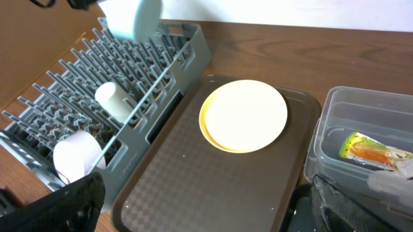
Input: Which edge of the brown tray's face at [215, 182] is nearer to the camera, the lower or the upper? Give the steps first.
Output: Normal (right, down, forward): (-0.26, -0.55, -0.79)
Result: the lower edge
